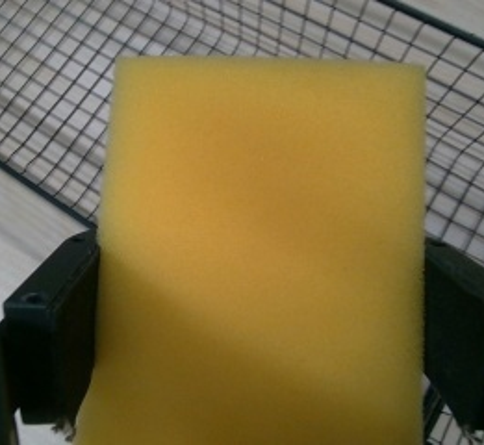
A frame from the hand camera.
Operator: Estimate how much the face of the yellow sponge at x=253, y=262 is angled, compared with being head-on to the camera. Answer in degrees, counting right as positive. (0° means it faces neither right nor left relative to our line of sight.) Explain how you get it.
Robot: Normal (right, down, forward): (0.02, -0.06, -1.00)
Result: 3
